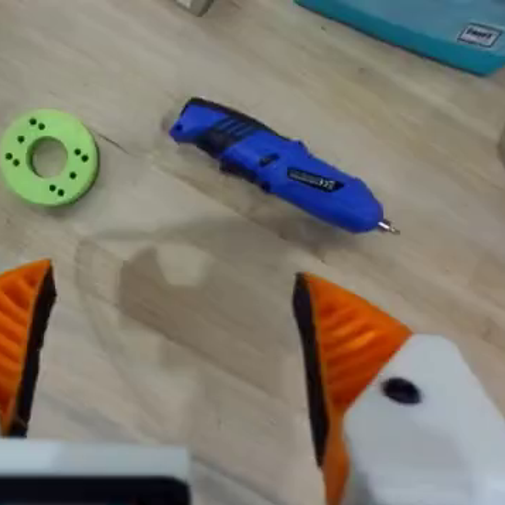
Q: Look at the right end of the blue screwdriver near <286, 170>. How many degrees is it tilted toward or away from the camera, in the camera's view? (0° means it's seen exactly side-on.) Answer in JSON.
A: {"direction": "away", "degrees": 6}
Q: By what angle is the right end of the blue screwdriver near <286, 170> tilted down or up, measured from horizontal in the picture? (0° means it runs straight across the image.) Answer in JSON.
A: {"direction": "down", "degrees": 31}
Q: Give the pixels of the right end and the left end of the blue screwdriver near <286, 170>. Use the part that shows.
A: <395, 236> and <183, 108>
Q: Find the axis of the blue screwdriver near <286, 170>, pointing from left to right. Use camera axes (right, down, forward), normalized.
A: (0.84, 0.52, 0.13)
